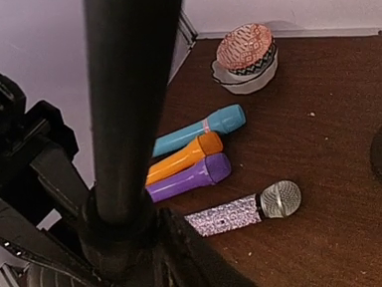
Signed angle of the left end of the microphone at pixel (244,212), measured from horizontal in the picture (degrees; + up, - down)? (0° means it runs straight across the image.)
-18

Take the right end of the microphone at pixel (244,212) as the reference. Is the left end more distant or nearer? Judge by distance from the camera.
more distant

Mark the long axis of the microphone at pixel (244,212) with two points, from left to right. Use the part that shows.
(187,228) and (300,192)

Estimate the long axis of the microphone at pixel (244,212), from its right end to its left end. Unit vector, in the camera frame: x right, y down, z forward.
[-0.87, 0.33, 0.37]

